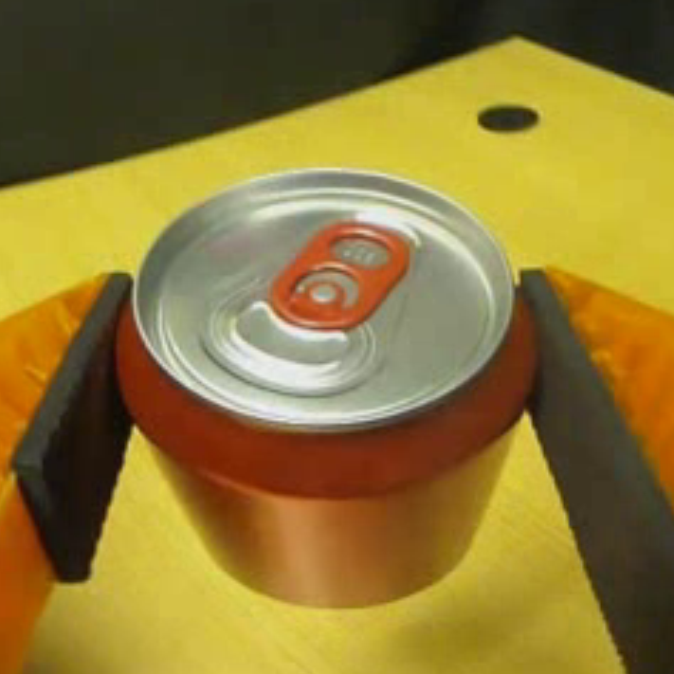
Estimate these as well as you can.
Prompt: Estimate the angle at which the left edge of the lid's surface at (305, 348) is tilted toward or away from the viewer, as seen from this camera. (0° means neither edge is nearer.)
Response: 7° away from the viewer

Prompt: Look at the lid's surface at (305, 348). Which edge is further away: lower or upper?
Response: The upper edge

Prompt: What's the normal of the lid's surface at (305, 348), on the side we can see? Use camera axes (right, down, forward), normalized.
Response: (-0.08, -0.38, -0.92)

